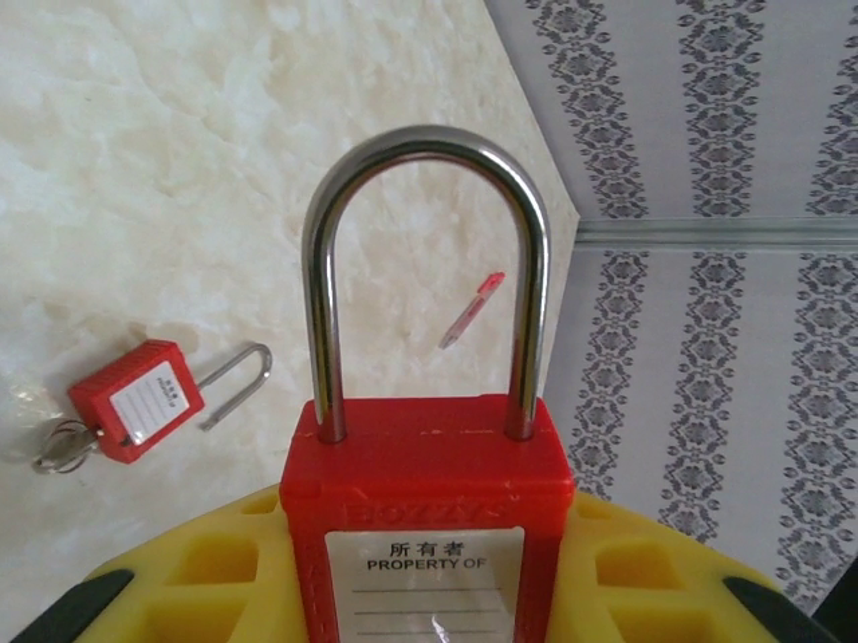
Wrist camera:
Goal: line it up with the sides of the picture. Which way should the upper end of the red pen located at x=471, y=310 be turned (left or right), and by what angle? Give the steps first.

Ends: upper x=501, y=271; lower x=442, y=349
Result: turn it left by 37°

